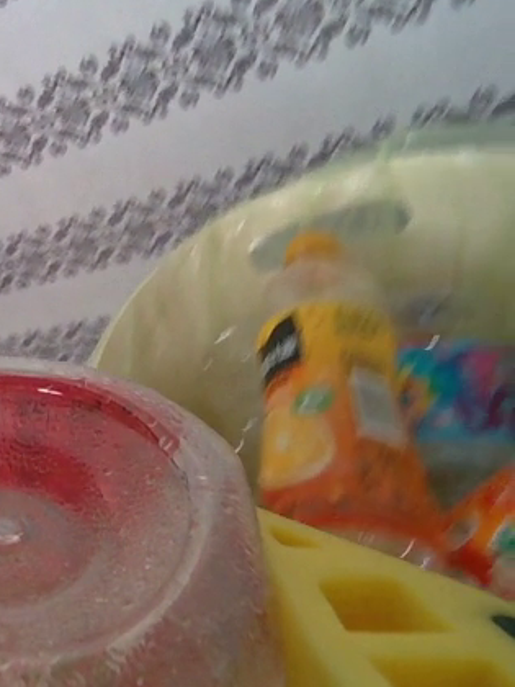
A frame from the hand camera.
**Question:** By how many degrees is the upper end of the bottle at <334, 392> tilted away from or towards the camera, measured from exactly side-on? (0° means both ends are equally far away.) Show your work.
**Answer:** Ends: upper <311, 231>; lower <357, 566>
Axis, lower to upper (right, down, forward): (-0.01, -0.68, 0.74)
Result: Away from the camera by 46°.

